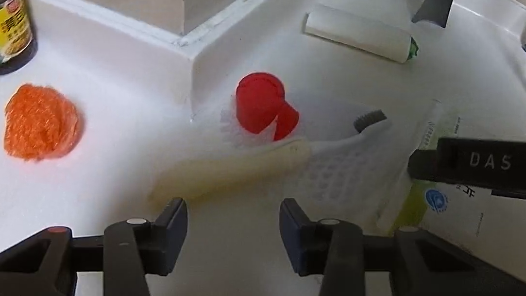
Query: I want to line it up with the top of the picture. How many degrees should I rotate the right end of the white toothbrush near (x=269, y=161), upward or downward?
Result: turn it 14° downward
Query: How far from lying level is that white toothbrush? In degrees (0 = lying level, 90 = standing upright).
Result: 4°
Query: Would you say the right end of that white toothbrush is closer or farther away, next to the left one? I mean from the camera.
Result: farther away
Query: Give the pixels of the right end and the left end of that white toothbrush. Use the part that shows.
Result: (x=390, y=128) and (x=146, y=190)
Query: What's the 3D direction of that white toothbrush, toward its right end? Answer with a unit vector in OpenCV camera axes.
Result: [0.93, -0.23, 0.28]
